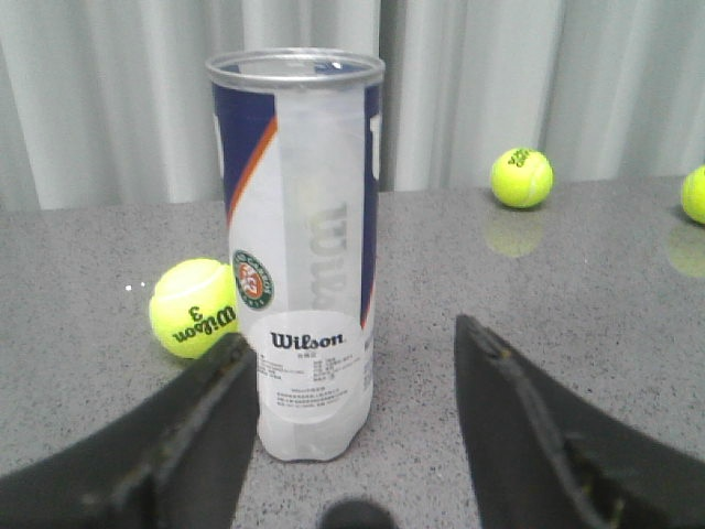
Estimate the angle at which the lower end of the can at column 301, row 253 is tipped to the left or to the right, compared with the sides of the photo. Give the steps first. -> Ends: lower column 321, row 460; upper column 281, row 48
Result: Right by 6°
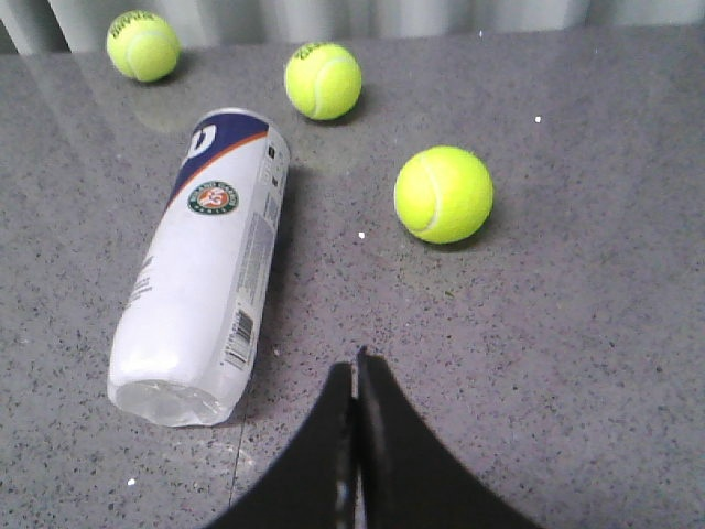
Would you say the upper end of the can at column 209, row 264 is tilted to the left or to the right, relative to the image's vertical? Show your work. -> Ends: upper column 254, row 112; lower column 161, row 424
Result: Right
